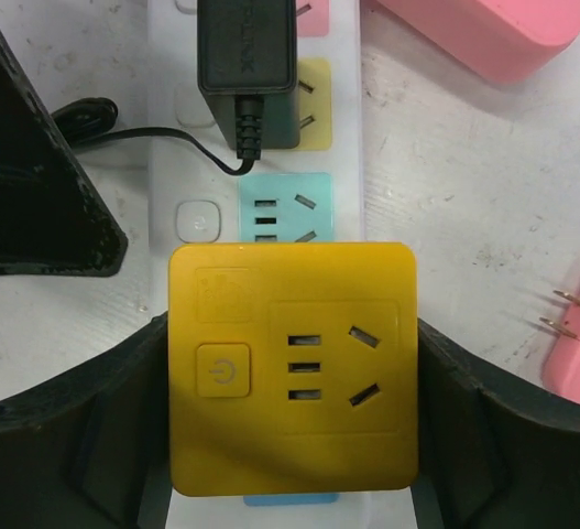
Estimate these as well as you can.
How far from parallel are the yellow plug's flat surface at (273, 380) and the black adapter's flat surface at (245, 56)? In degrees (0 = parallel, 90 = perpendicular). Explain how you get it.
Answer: Normal (right, down, forward): x=0.02, y=-0.06, z=-1.00
Other normal: x=-0.04, y=-0.10, z=-0.99
Result: 4°
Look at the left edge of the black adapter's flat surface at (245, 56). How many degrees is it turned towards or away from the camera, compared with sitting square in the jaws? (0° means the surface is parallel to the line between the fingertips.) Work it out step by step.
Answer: Normal (right, down, forward): x=-0.04, y=-0.10, z=-0.99
Line between the fingertips: x=1.00, y=0.00, z=-0.02
Result: Away by 1°
